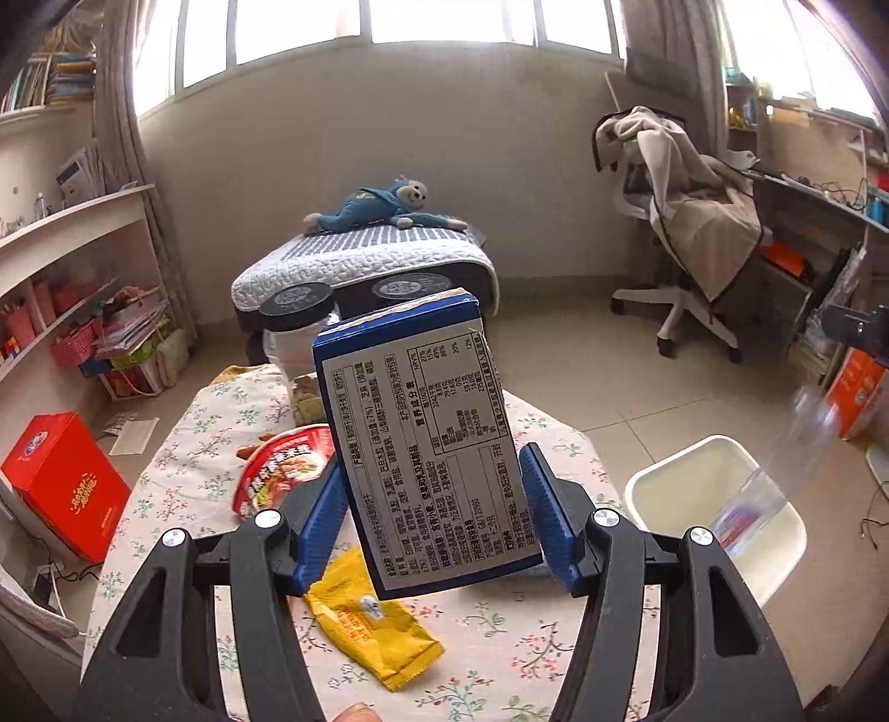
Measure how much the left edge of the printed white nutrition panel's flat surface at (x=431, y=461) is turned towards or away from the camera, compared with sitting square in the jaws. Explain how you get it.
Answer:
Normal (right, down, forward): (0.00, -0.17, -0.99)
Line between the fingertips: (1.00, 0.01, 0.03)
Result: away from the camera by 2 degrees
